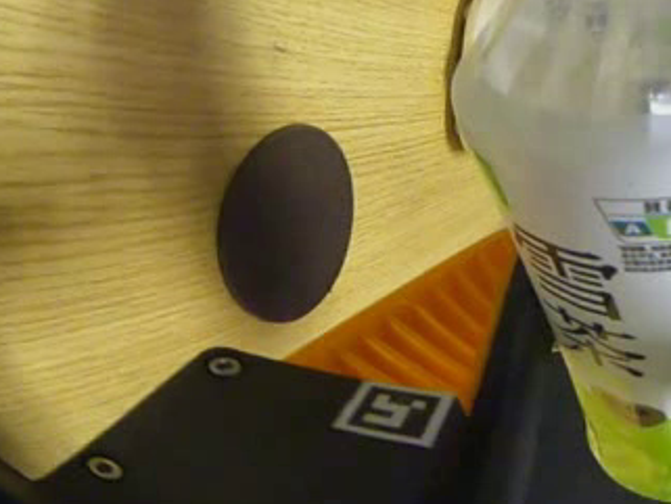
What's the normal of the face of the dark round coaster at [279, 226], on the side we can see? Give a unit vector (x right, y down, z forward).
[0.82, 0.21, -0.53]
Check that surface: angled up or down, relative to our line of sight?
Down.
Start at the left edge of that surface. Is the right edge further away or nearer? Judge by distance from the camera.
Further away.
